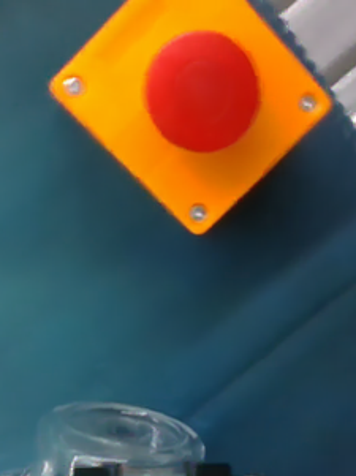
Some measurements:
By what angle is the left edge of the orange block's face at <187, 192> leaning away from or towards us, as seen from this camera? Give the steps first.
Normal (right, down, forward): [0.12, 0.15, -0.98]
Result: 8° towards us
